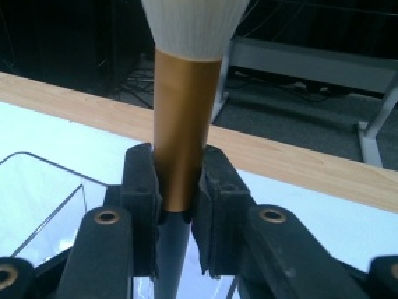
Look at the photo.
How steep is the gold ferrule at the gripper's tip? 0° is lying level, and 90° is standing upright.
86 deg
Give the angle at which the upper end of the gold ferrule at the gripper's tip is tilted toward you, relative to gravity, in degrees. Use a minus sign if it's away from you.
-4
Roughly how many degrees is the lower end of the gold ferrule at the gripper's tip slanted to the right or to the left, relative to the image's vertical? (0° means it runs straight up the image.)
7 deg left
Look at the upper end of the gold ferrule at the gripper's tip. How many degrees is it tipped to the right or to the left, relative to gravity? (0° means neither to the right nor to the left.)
1 deg left
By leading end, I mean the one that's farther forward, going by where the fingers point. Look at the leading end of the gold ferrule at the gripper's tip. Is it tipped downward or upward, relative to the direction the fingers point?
Down
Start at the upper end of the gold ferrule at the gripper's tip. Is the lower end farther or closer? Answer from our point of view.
Farther
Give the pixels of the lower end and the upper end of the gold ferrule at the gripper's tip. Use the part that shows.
(172, 211) and (190, 52)
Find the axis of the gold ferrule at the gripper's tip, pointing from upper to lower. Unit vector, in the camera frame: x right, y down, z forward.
(-0.13, 0.82, 0.55)
